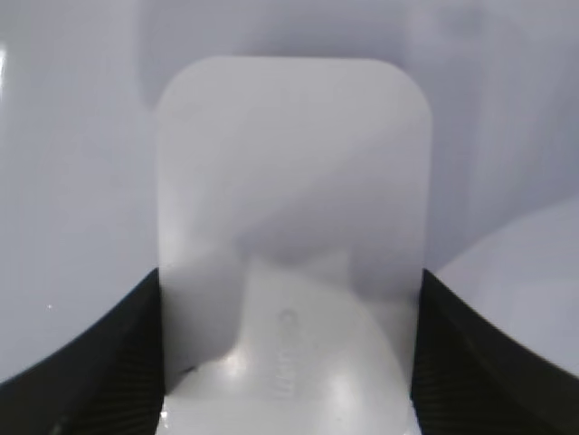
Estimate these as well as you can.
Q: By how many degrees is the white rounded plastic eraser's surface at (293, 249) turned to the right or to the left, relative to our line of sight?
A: Right by 2 degrees.
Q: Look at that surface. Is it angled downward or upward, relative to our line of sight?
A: Down.
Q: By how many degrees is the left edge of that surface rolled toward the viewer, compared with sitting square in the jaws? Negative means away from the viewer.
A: 0
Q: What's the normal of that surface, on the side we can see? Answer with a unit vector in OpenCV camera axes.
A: [0.02, 0.20, -0.98]
